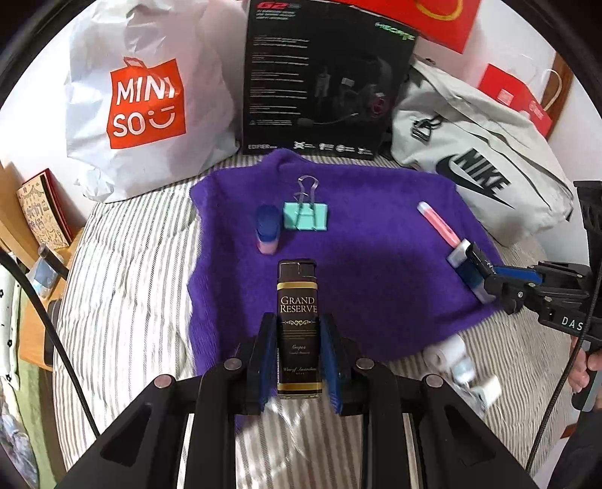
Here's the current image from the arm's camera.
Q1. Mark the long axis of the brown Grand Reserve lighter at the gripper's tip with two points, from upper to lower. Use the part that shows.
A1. (296,259) and (299,397)

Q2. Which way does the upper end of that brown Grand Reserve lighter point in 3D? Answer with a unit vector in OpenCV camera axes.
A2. (-0.03, -0.89, 0.46)

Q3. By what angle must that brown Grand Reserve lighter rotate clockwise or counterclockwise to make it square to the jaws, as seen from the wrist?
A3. Turn it CW by 2 deg.

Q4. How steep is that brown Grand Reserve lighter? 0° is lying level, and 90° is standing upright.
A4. 8 deg.

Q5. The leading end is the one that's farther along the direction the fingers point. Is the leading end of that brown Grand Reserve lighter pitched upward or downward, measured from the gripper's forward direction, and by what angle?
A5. Up by 51 deg.

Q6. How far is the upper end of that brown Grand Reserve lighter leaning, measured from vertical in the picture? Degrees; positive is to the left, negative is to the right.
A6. 1

